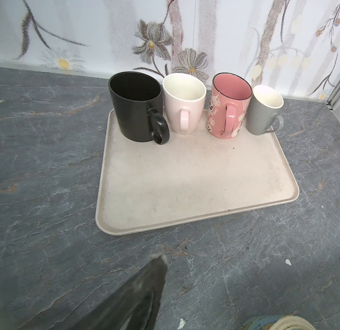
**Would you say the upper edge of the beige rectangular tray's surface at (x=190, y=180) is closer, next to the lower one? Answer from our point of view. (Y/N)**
N

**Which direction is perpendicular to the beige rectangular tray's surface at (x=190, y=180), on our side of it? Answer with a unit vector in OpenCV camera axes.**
x=-0.01, y=-0.57, z=-0.82

